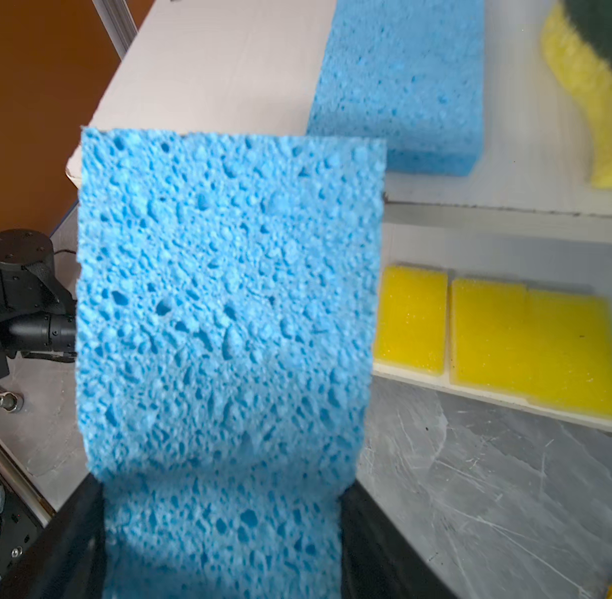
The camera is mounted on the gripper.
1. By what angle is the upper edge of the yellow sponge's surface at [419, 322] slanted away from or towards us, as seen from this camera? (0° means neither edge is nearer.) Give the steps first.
Normal (right, down, forward): x=-0.06, y=-0.38, z=-0.92
Result: Away by 20 degrees.
